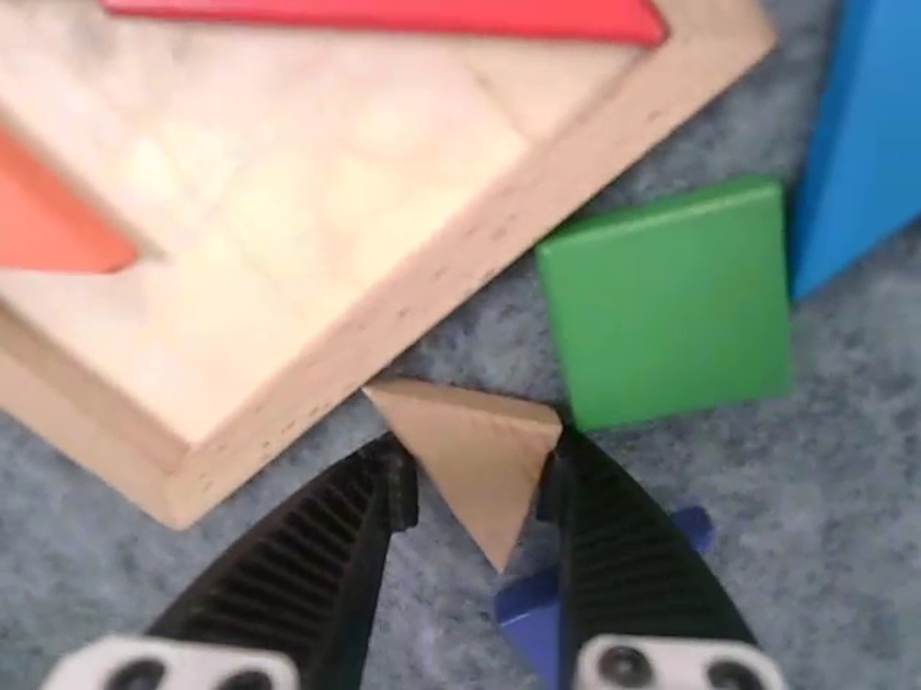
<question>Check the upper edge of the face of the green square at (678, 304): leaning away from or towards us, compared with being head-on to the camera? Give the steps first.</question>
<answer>Normal (right, down, forward): (0.01, 0.46, -0.89)
Result: Towards</answer>
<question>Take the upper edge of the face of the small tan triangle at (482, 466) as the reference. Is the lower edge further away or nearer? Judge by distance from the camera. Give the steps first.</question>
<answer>Normal (right, down, forward): (0.03, 0.46, -0.89)
Result: Further away</answer>
